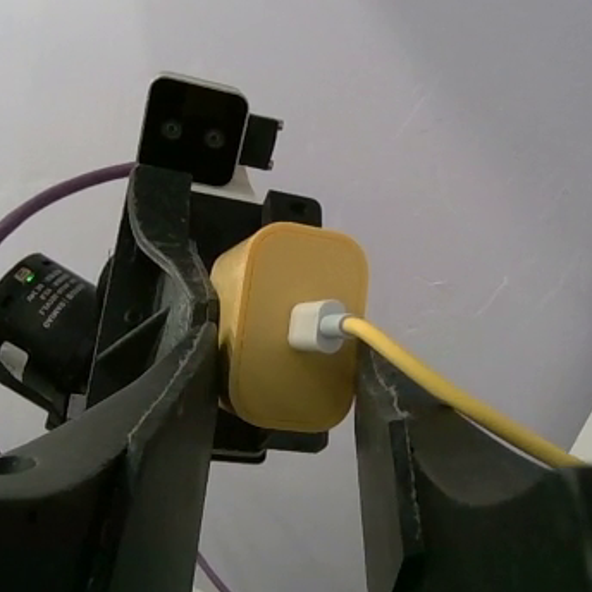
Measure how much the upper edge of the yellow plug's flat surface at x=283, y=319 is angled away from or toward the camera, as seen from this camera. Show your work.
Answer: Normal (right, down, forward): x=0.25, y=-0.17, z=-0.95
Result: Away by 8 degrees
